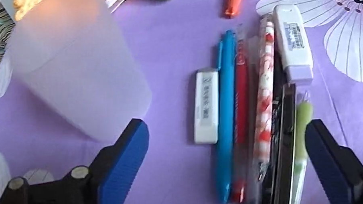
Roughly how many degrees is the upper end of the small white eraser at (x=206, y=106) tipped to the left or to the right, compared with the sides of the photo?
0°
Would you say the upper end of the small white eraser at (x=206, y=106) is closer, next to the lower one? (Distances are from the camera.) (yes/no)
no
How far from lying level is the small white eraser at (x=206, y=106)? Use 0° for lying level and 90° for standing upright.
2°
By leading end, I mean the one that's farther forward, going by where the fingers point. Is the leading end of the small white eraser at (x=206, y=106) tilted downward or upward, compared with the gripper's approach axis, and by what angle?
39° upward
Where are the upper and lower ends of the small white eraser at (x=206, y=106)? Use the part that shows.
(x=206, y=69) and (x=207, y=144)
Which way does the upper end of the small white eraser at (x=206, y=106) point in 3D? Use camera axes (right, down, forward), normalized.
(0.05, -0.90, 0.42)
